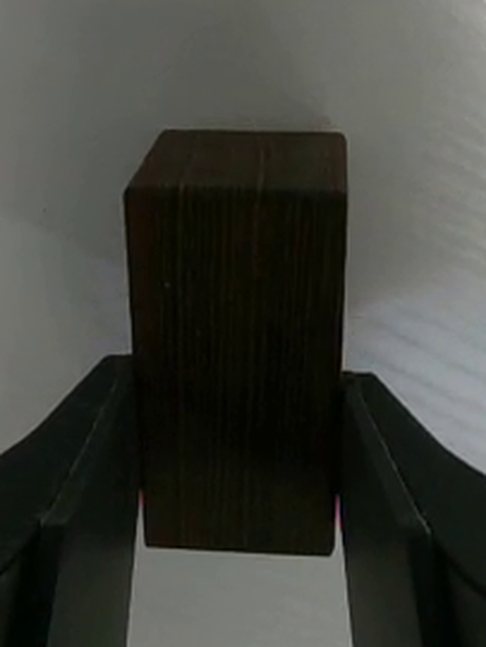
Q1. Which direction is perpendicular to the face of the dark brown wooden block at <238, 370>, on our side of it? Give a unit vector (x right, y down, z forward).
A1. x=-0.07, y=0.42, z=-0.91

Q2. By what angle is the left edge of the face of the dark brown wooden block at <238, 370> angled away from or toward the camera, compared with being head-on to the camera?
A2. away by 5°

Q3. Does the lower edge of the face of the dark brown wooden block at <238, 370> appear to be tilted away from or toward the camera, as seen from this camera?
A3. away

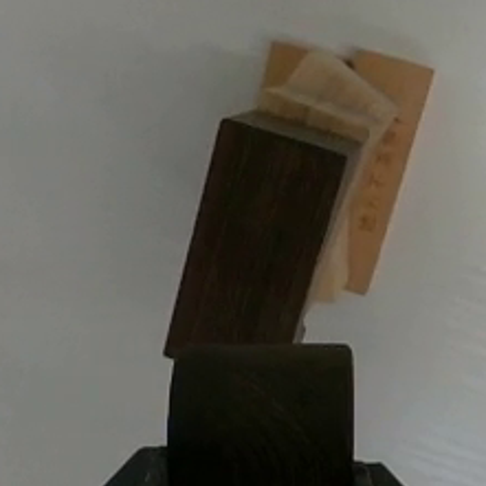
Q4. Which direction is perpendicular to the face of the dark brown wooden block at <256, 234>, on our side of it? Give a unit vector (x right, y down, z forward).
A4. x=-0.23, y=0.20, z=-0.95

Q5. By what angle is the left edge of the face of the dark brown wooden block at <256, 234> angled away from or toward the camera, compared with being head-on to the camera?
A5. away by 12°

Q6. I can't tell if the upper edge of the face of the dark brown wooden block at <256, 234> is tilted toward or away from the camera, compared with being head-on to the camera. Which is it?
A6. toward

